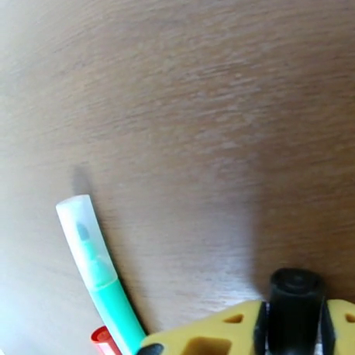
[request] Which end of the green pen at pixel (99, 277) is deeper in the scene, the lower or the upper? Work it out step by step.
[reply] Ends: upper (72, 197); lower (137, 353)
Axis, lower to upper (right, down, forward): (-0.23, -0.96, -0.14)
Result: The lower end
